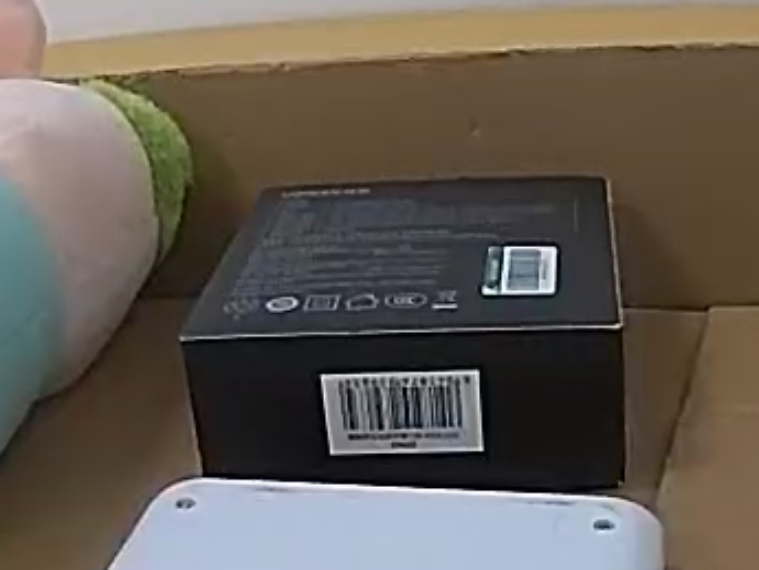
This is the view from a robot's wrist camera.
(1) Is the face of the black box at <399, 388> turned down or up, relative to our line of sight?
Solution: Down.
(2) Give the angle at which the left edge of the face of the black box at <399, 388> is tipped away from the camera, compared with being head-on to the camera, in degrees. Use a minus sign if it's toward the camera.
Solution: 7
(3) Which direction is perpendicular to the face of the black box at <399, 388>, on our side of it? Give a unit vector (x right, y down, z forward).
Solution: x=-0.13, y=0.38, z=-0.92
